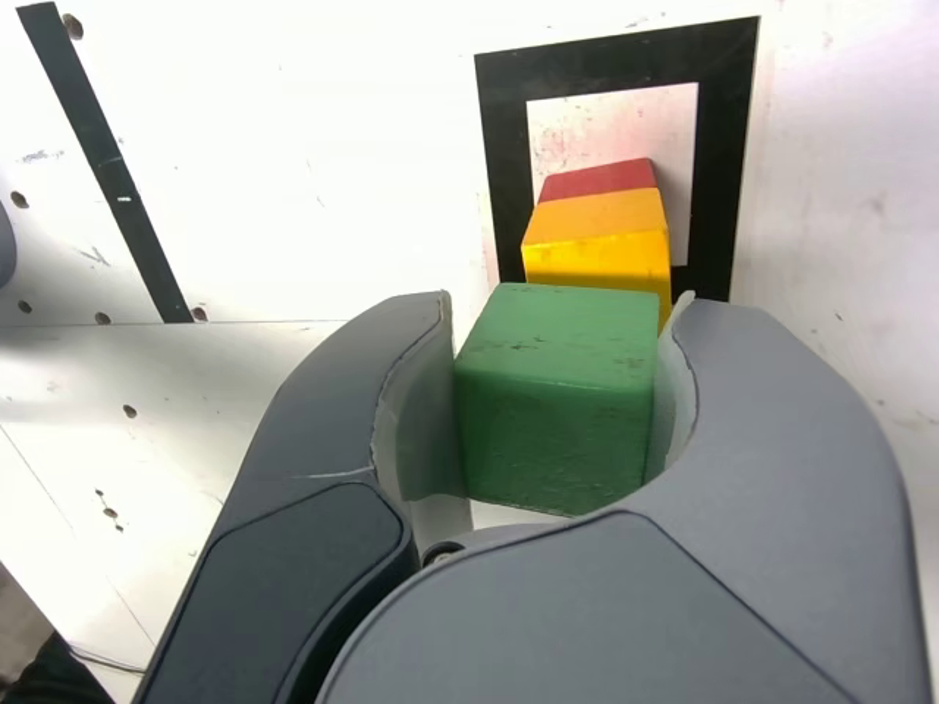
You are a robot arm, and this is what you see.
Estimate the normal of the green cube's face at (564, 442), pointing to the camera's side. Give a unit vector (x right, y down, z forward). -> [-0.28, 0.44, -0.85]
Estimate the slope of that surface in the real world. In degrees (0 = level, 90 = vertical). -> 7 degrees
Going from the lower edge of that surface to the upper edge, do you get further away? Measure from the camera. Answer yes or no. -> No
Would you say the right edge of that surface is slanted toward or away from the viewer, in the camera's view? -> Toward the viewer
